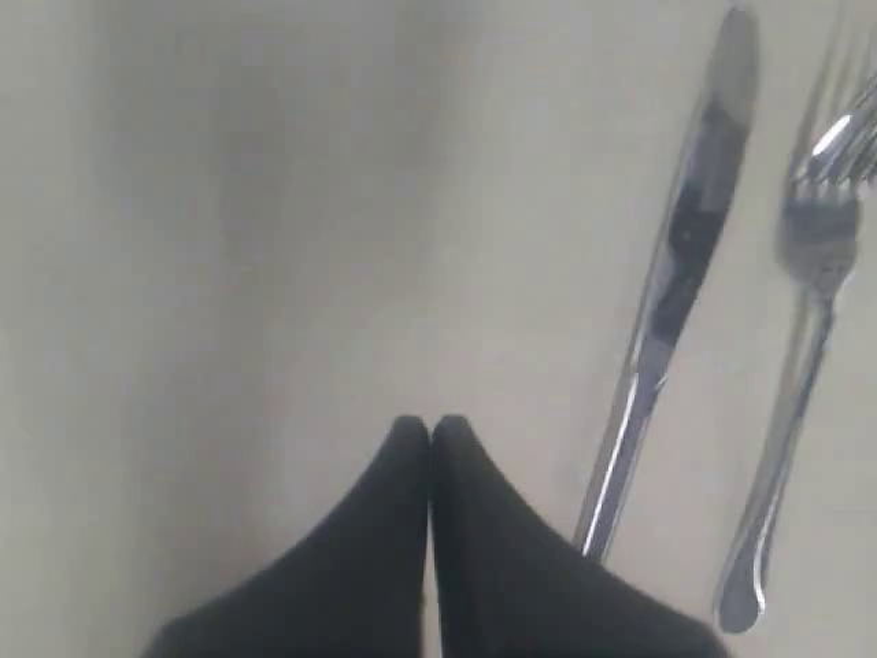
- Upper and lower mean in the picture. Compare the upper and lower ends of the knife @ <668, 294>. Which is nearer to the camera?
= upper
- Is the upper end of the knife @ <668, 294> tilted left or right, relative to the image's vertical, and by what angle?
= 17° right
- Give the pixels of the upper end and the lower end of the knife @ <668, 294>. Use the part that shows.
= <758, 10> and <587, 556>
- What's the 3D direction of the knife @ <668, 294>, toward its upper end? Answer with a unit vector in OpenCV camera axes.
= (0.18, -0.91, -0.37)
